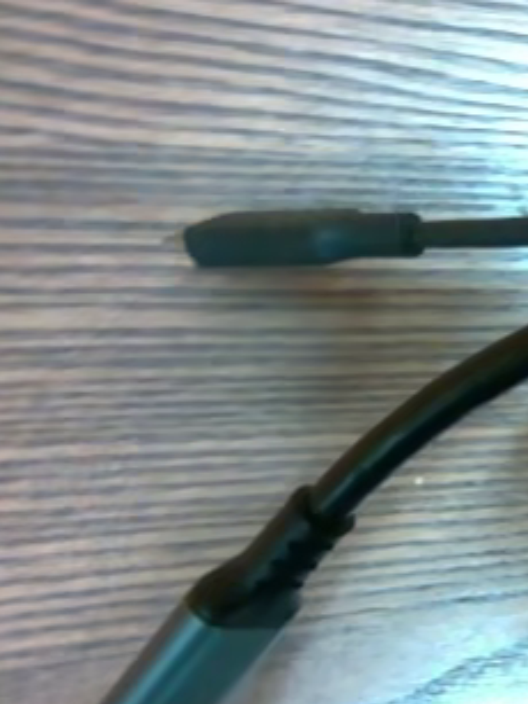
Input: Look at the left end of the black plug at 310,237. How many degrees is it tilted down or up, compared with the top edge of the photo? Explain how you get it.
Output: Ends: left 184,244; right 420,231
Result: 3° down
